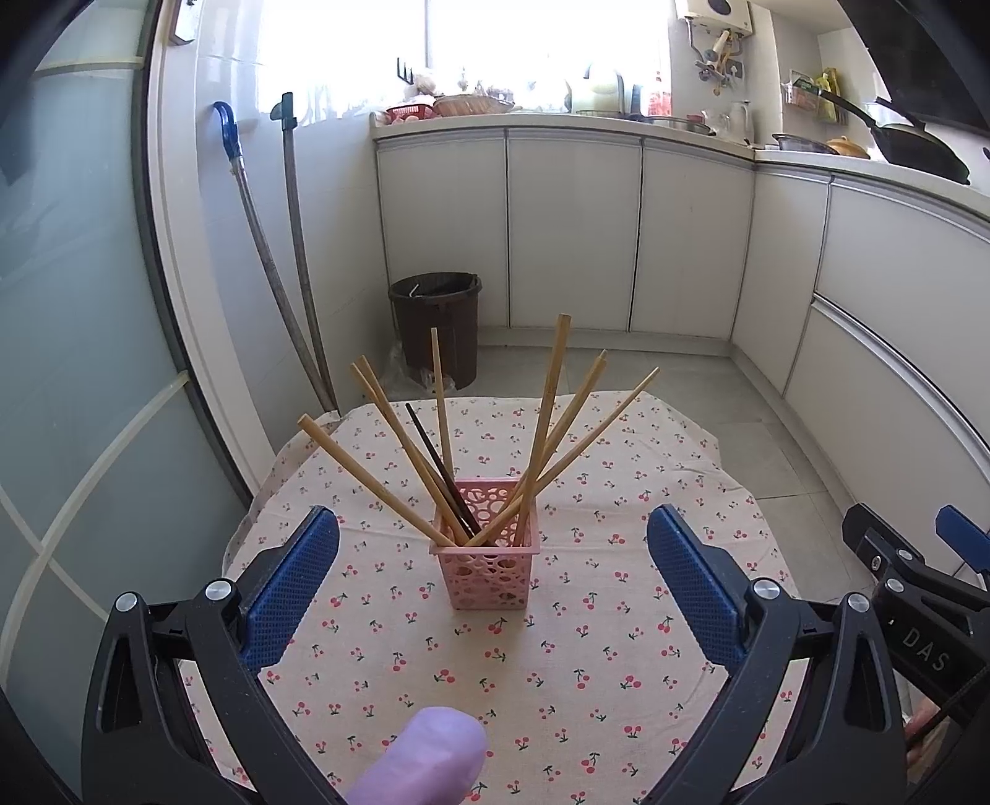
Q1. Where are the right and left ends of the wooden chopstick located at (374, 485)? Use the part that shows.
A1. (452, 548) and (300, 418)

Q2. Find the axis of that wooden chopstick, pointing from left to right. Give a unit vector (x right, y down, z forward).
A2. [0.56, 0.69, 0.47]

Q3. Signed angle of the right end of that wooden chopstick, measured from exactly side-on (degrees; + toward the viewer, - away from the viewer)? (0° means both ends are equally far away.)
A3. -26

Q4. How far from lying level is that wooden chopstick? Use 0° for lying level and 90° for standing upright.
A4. 58°

